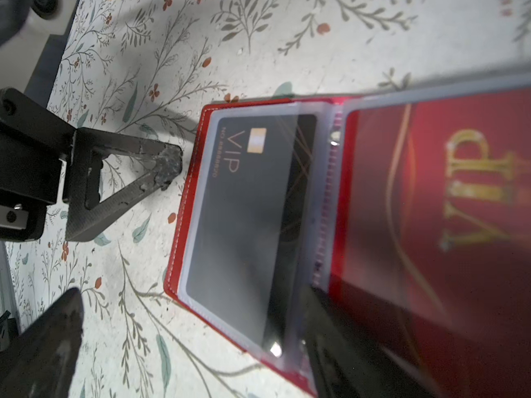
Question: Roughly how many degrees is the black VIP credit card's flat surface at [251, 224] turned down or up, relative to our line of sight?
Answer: Up by 1°.

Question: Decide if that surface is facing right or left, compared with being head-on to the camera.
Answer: Left.

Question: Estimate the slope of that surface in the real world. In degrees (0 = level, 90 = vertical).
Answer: 3°.

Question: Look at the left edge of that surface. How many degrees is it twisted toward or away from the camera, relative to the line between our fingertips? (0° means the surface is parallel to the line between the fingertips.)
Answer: Away by 48°.

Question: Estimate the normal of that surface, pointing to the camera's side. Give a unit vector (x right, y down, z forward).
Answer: [-0.56, -0.08, -0.82]

